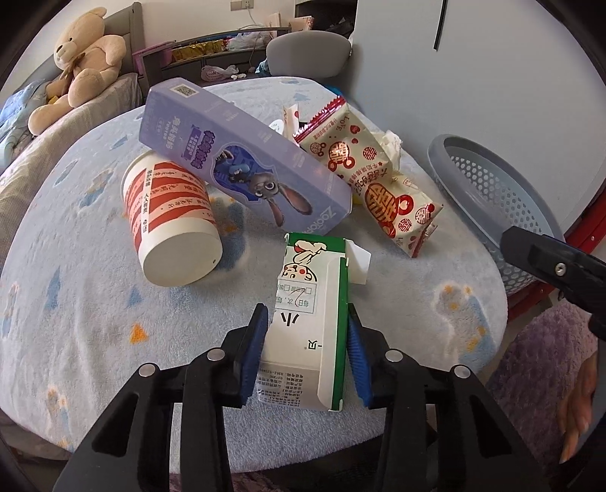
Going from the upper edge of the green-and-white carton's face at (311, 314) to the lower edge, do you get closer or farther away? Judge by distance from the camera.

closer

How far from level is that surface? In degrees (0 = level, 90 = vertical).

6 deg

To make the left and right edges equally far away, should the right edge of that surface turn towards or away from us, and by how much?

turn it away from us by 1 deg

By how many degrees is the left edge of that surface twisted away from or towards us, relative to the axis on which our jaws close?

away by 3 deg

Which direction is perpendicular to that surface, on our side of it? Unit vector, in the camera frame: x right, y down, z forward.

x=-0.04, y=-0.64, z=-0.77

